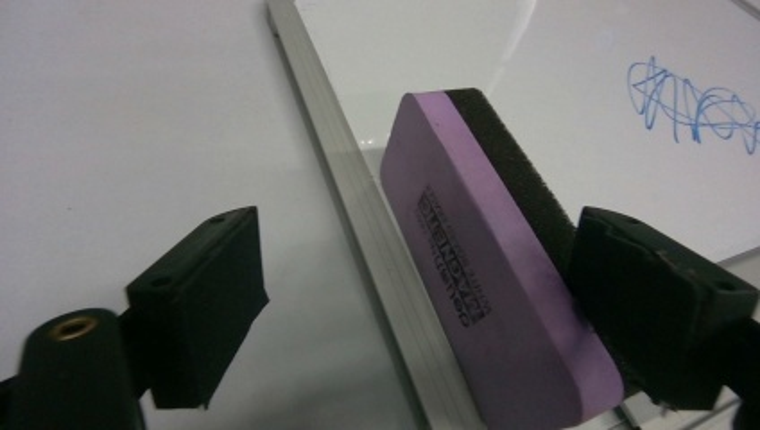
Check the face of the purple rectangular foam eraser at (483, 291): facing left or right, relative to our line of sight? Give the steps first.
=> Normal (right, down, forward): [-0.89, 0.12, -0.43]
Result: Left.
